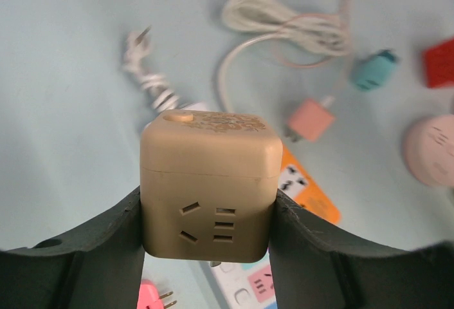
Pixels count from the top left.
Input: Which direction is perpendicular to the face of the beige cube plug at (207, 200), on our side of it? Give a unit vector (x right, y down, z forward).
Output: (0.03, 0.32, -0.95)
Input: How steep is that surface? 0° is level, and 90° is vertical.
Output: 25°
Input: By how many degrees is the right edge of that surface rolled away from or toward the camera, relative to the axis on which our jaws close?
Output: Toward the camera by 1°
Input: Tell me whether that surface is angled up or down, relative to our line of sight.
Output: Down
